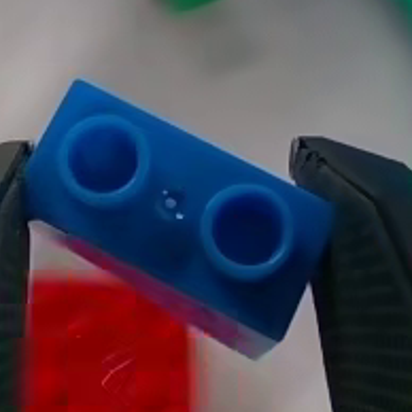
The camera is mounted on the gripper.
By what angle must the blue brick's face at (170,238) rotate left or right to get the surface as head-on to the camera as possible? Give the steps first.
Normal (right, down, forward): [-0.09, -0.06, -0.99]
Result: turn it 7° right
